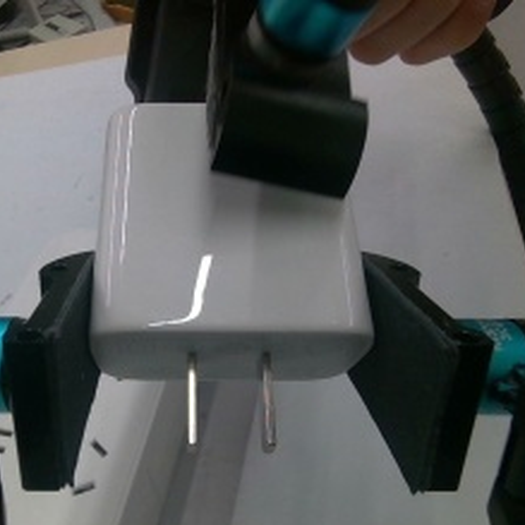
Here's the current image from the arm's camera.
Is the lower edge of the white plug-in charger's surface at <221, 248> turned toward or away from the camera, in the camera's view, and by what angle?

30° toward

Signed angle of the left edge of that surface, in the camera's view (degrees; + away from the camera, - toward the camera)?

-4

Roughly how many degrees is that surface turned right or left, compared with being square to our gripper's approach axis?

1° left

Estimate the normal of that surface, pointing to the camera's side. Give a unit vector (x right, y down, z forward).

x=0.13, y=-0.47, z=-0.87

